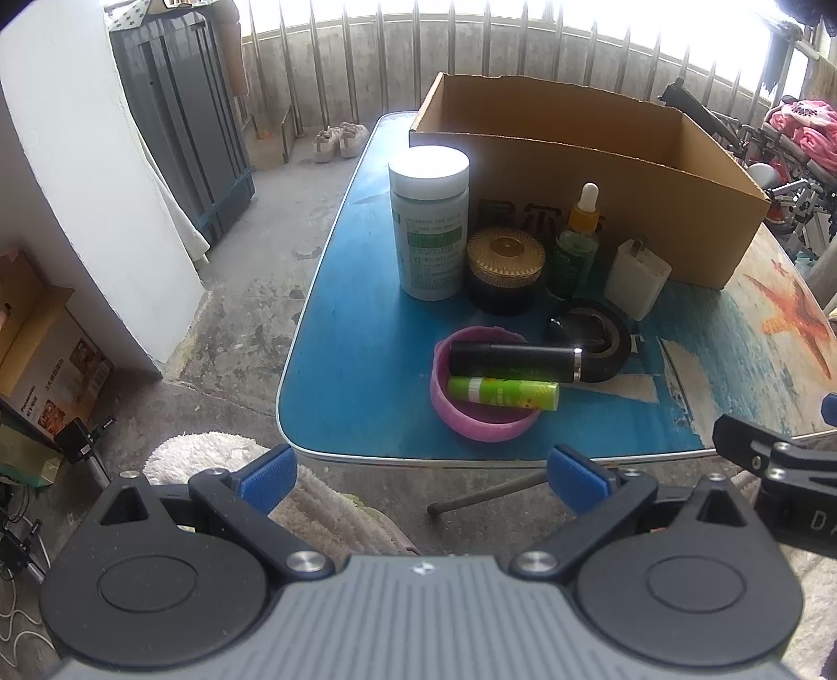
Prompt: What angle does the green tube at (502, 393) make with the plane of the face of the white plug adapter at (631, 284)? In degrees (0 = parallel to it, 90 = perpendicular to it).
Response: 29°

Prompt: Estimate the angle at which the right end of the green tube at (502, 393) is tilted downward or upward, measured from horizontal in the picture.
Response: Down by 6°

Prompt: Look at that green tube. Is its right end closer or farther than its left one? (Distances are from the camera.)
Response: Closer

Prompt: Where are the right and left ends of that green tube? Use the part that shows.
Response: (559, 398) and (446, 386)

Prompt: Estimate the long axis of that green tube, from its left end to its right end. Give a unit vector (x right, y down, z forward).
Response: x=0.87, y=0.05, z=-0.48

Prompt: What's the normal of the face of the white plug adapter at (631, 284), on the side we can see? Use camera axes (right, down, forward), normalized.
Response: x=-0.78, y=0.50, z=-0.37

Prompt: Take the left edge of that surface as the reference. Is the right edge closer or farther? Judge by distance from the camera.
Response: Closer

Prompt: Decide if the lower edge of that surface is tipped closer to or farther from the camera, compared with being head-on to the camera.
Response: Farther

